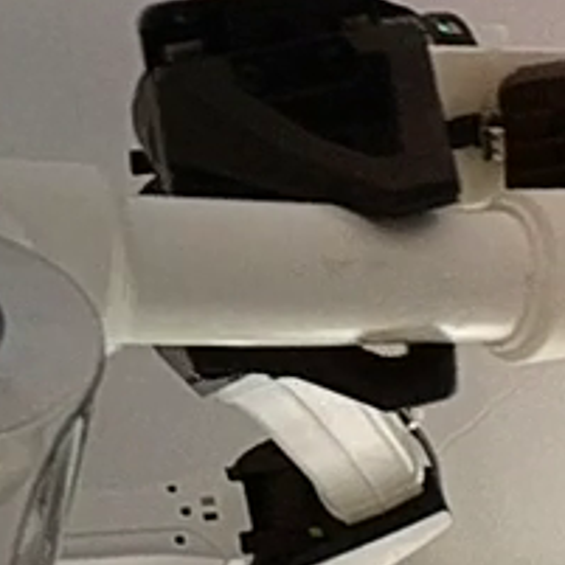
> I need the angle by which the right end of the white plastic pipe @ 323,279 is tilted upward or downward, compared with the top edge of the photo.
downward by 1°
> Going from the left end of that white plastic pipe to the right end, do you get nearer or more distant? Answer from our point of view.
more distant
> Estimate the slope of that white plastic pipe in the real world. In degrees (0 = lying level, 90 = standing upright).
87°
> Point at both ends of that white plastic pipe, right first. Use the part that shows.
532,280 and 115,271
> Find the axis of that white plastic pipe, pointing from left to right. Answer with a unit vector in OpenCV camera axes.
x=0.91, y=0.04, z=0.42
